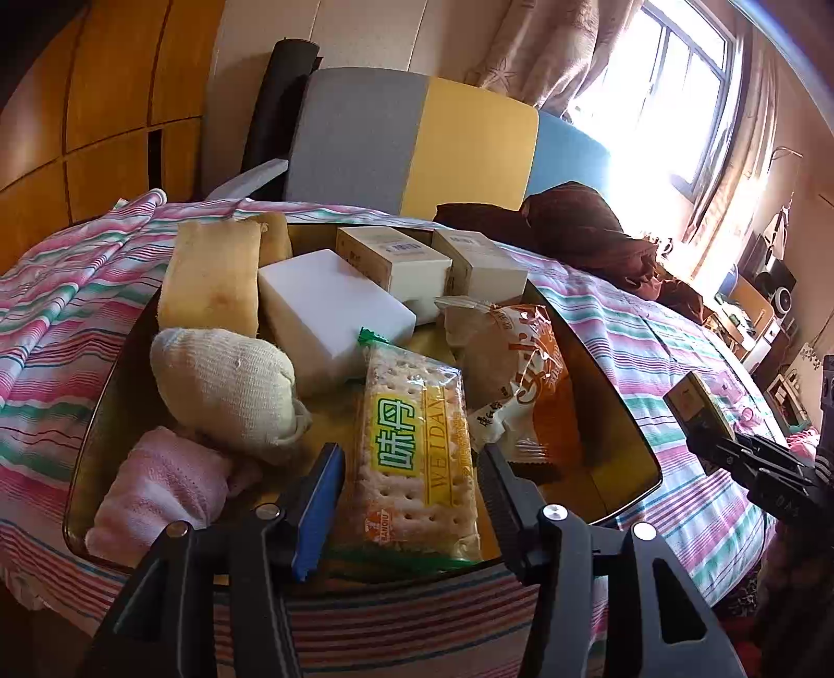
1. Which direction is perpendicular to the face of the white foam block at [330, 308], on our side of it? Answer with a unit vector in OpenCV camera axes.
x=0.22, y=-0.73, z=-0.64
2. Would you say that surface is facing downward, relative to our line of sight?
no
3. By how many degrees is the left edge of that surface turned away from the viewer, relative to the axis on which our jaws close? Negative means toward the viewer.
-11
